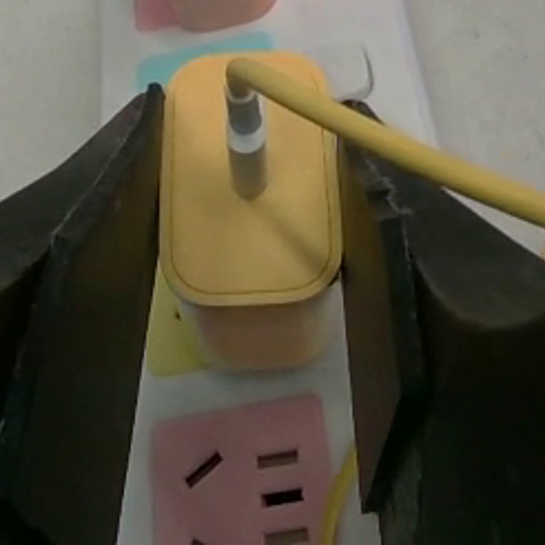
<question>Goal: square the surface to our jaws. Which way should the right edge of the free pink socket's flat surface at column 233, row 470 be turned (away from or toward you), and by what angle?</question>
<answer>turn it away from me by 5°</answer>
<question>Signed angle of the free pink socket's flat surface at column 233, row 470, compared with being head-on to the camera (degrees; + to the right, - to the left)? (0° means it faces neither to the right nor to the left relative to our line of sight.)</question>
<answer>-8</answer>
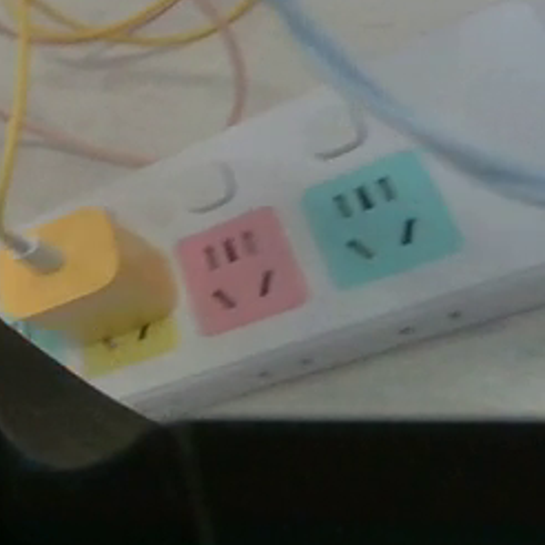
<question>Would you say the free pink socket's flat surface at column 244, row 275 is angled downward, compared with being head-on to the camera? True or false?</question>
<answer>false</answer>
